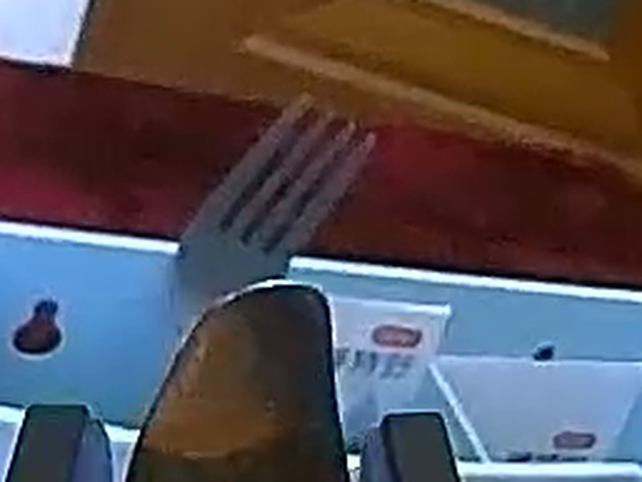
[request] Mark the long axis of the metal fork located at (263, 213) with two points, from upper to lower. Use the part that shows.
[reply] (357, 117) and (168, 308)
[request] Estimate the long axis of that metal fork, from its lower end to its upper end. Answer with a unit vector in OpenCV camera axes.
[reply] (0.68, -0.68, -0.27)
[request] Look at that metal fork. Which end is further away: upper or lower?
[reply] Lower
